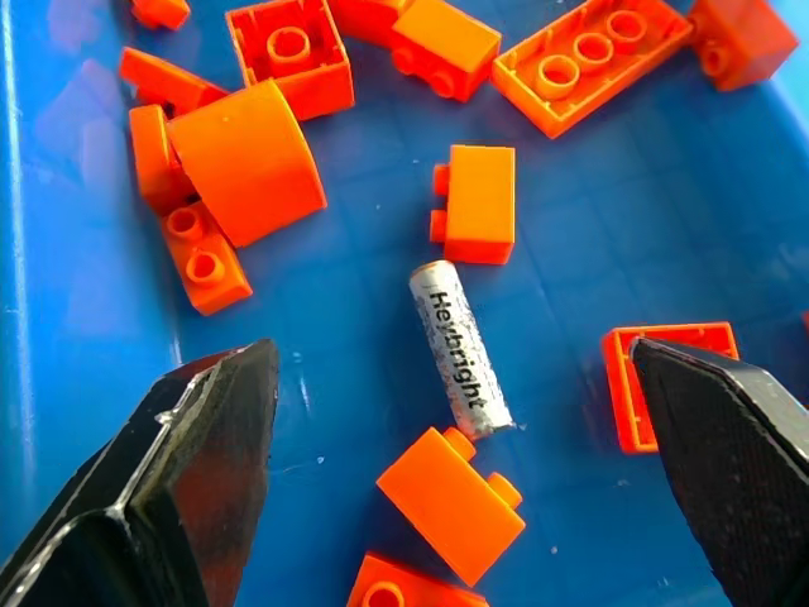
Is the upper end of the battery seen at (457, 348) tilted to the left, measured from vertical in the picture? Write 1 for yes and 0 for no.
1
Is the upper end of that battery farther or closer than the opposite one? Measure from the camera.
Farther
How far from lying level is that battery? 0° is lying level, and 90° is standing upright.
0 degrees
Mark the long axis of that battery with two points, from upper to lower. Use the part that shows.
(426, 265) and (489, 434)
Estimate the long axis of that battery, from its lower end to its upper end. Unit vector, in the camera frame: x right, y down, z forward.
(-0.31, -0.90, 0.30)
